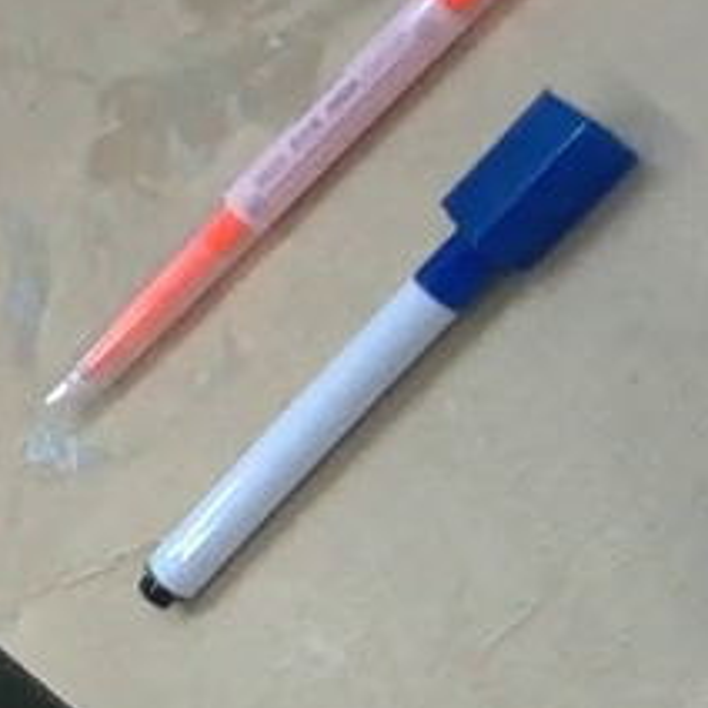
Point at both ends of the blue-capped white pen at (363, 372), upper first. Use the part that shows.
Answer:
(598, 122) and (148, 598)
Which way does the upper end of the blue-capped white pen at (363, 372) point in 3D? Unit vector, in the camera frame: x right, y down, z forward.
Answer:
x=0.64, y=-0.73, z=-0.25
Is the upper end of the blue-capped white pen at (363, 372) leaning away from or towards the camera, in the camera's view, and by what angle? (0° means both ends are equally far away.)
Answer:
16° towards the camera.
